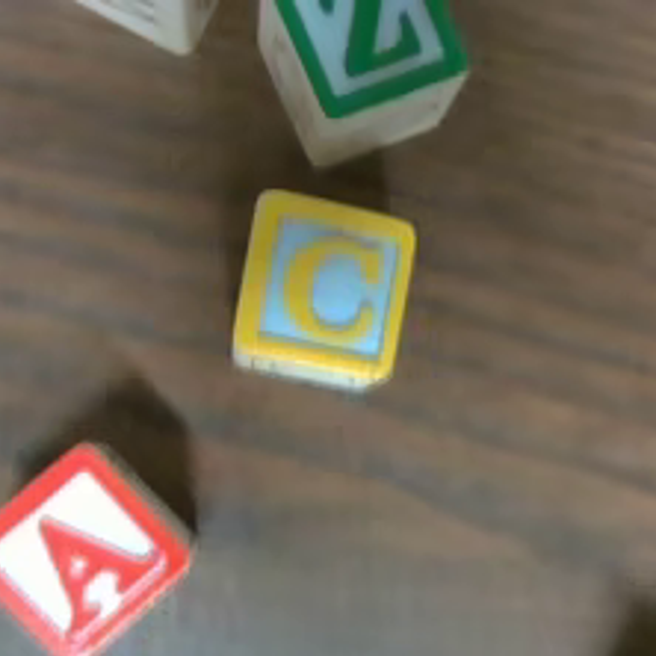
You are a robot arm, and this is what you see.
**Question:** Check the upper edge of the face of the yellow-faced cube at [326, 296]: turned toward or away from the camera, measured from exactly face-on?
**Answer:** away

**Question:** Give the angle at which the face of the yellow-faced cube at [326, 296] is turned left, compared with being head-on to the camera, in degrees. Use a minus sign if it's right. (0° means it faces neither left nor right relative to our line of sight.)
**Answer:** -5

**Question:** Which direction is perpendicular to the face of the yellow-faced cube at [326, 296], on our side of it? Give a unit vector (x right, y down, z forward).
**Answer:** (0.09, -0.13, -0.99)

